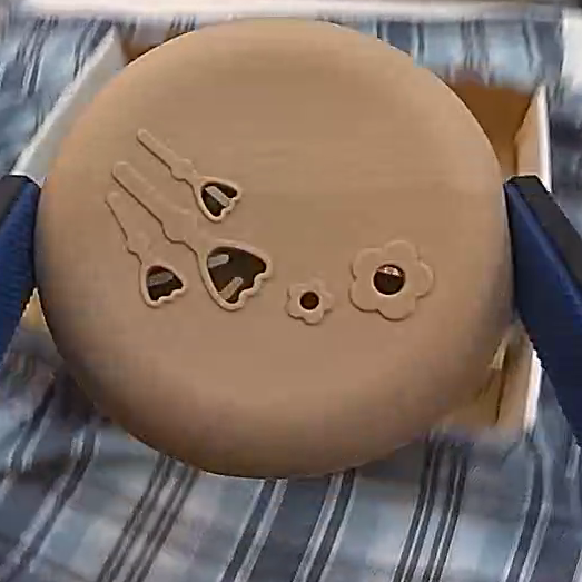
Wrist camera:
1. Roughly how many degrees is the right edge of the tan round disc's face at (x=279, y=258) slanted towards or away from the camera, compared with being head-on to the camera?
Towards by 1 degree.
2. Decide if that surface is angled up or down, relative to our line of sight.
Up.
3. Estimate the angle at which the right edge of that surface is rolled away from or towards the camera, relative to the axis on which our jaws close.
Towards by 2 degrees.
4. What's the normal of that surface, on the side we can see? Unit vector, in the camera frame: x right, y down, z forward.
(0.00, -0.16, -0.99)
